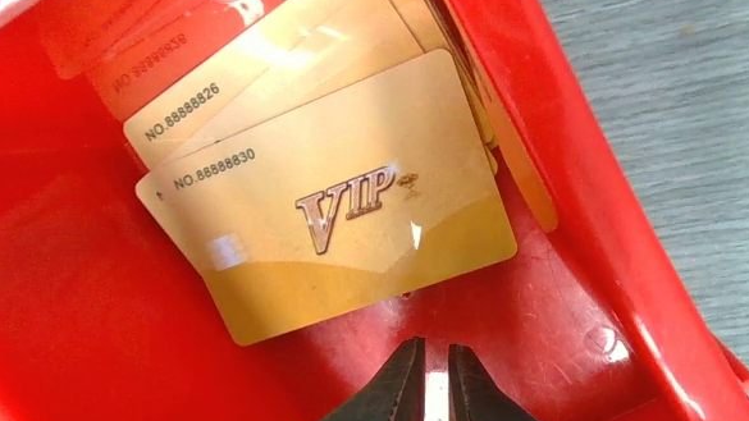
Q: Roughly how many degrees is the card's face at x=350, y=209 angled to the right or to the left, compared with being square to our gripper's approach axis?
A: left by 9°
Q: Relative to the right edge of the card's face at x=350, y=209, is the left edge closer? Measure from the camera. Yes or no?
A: no
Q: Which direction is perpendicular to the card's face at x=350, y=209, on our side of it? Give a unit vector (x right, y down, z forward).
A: x=-0.25, y=0.17, z=-0.95
